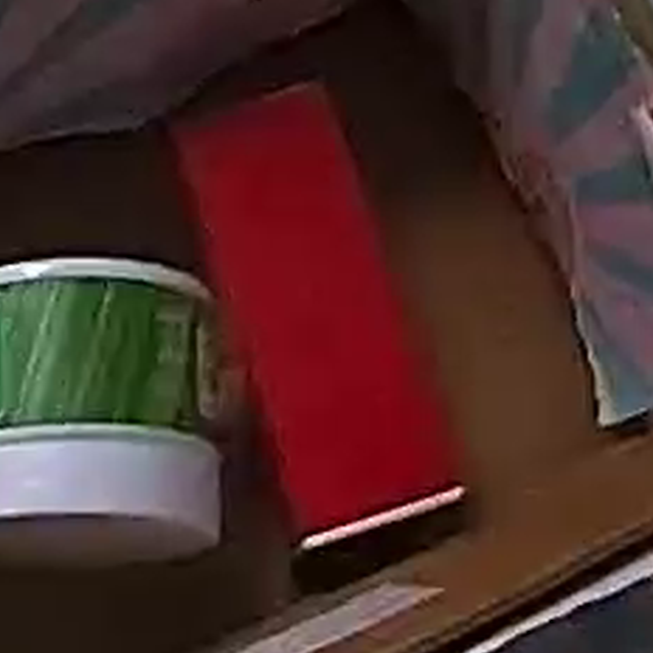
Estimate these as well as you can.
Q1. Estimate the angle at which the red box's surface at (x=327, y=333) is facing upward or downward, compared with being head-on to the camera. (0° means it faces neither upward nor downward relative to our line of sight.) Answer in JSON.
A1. {"direction": "up", "degrees": 15}

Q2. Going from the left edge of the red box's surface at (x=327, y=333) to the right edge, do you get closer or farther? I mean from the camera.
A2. farther

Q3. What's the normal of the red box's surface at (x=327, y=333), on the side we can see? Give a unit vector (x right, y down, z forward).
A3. [0.17, -0.27, -0.95]

